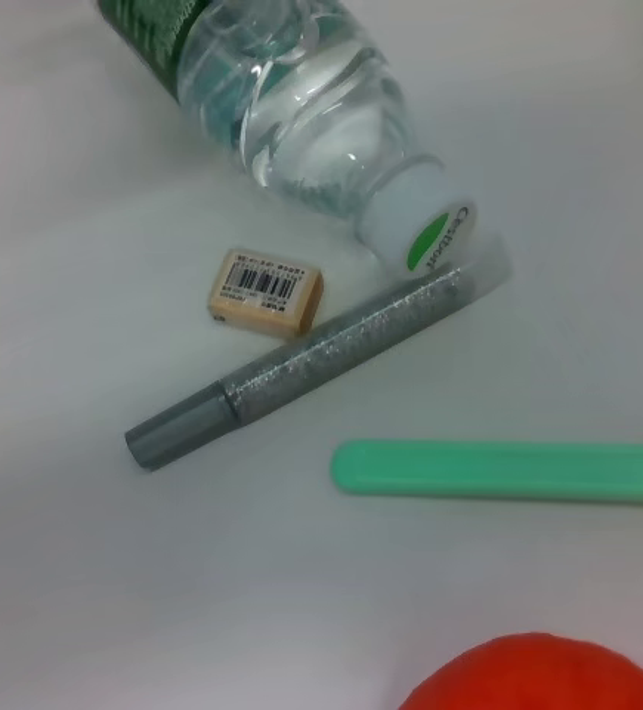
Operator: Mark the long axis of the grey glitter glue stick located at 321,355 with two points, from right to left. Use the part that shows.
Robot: 507,258 and 132,454
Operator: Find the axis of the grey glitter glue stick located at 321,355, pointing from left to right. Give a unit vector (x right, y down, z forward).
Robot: x=0.88, y=-0.46, z=0.08
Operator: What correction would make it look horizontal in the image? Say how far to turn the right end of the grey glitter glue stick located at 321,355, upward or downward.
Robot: Turn it 28° down.
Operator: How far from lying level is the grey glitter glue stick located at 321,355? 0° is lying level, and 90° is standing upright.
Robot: 1°.
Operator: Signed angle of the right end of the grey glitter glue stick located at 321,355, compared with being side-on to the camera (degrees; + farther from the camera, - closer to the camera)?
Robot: 5
